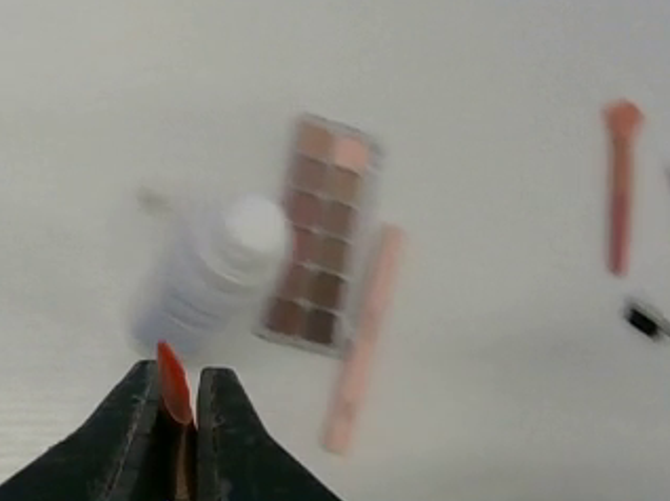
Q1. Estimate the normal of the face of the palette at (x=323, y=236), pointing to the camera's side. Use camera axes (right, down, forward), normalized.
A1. [0.40, -0.31, -0.86]

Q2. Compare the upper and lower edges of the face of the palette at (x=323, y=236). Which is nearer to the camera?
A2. lower

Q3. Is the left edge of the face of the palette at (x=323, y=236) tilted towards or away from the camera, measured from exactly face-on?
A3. towards

